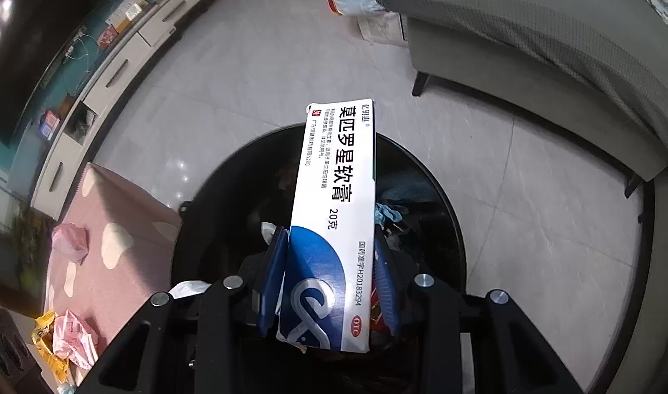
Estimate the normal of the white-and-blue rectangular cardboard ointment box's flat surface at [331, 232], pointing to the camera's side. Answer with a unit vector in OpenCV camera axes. (-0.27, -0.39, -0.88)
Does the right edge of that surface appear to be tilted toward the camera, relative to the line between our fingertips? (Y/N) Y
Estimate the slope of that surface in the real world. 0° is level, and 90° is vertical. 3°.
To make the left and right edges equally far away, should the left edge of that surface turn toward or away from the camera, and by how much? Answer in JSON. {"turn": "toward", "degrees": 17}
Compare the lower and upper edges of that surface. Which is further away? Upper.
